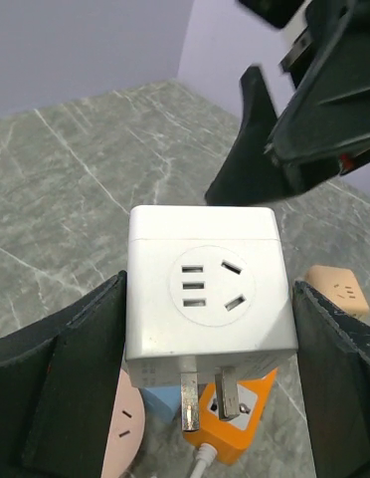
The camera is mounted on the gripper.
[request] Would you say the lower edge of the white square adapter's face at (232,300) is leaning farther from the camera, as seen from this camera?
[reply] no
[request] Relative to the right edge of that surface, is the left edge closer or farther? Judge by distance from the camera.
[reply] closer
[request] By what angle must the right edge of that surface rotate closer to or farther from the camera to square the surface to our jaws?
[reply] turn it 11° closer to the camera
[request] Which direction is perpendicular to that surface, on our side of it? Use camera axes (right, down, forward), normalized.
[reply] (0.09, -0.47, -0.88)
